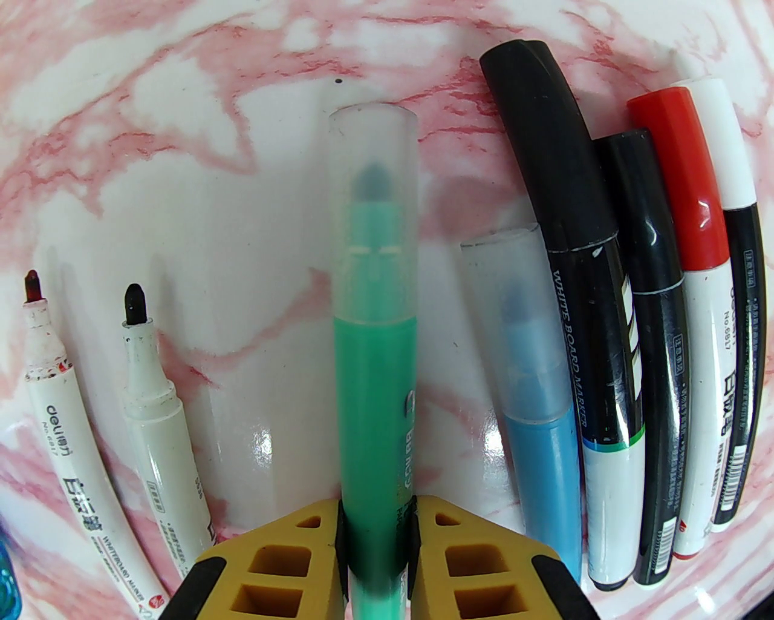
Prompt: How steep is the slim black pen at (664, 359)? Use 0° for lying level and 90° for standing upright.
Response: 0 degrees

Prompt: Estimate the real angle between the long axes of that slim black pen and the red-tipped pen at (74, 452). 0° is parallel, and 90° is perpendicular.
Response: 17 degrees

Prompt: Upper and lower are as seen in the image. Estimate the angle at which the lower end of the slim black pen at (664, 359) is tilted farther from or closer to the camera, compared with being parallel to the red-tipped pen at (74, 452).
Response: Farther by 13 degrees

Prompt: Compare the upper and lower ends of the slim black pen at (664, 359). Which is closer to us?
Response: Upper

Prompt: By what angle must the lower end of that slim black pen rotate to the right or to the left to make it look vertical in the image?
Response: Turn it left by 3 degrees

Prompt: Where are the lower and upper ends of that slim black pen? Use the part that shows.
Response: (645, 585) and (619, 133)

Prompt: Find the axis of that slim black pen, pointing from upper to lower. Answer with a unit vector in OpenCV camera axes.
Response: x=0.35, y=0.91, z=0.23

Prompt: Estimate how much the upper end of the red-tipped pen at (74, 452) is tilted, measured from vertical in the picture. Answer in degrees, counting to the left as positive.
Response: 20

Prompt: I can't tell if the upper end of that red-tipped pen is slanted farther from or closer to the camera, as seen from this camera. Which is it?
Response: Closer

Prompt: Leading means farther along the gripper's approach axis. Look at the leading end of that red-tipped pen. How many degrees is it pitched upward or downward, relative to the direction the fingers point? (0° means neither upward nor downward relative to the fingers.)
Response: Up by 74 degrees

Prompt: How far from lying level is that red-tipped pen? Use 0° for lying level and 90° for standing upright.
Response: 2 degrees

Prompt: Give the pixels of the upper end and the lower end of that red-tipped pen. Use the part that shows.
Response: (32, 270) and (160, 616)

